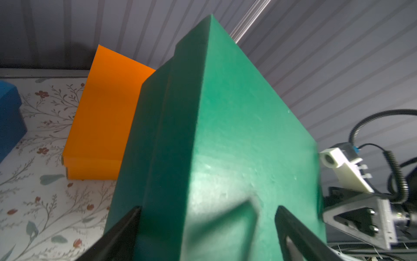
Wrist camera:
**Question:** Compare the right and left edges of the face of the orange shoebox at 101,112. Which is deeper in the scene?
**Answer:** Right.

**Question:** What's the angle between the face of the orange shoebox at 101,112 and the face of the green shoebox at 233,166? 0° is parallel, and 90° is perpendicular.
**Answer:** 21 deg.

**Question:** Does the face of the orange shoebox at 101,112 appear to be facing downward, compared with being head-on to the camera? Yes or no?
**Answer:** No.

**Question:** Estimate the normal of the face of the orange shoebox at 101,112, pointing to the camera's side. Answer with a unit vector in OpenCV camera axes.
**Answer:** x=0.60, y=-0.47, z=-0.65

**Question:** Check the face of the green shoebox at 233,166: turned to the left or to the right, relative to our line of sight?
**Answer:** Right.

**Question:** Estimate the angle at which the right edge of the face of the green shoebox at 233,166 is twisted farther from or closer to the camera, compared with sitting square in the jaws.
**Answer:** Farther by 44 deg.

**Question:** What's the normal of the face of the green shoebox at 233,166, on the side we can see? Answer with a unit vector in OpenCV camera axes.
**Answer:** x=0.70, y=-0.12, z=-0.70

